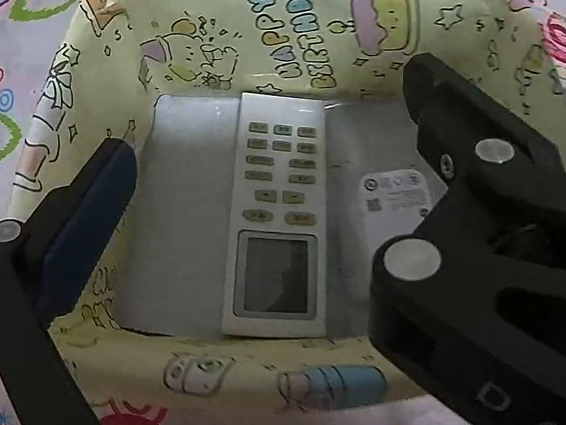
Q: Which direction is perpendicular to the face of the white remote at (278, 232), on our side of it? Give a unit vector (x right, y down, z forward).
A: (0.08, -0.26, -0.96)
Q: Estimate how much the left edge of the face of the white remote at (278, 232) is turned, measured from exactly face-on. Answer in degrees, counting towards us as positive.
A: 4
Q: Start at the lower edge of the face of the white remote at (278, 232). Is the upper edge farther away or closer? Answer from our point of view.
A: farther away
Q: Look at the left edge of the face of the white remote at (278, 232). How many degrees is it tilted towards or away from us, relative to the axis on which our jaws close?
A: 6° towards
